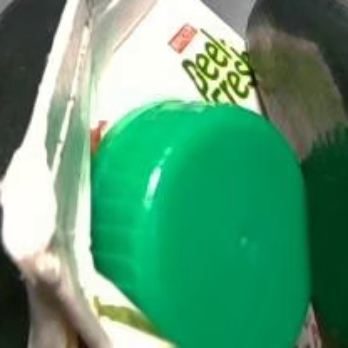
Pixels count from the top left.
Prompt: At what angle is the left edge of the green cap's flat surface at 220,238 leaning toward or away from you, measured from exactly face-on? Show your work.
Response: Normal (right, down, forward): [0.50, -0.02, -0.86]
Result: 34 degrees toward me

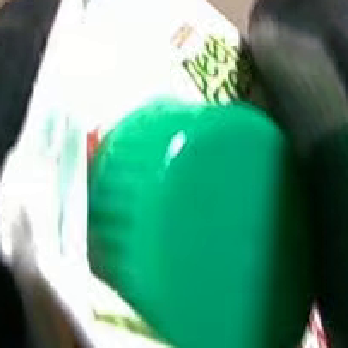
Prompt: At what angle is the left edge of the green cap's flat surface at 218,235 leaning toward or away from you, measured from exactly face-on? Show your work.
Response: Normal (right, down, forward): [0.44, 0.09, -0.89]
Result: 30 degrees toward me

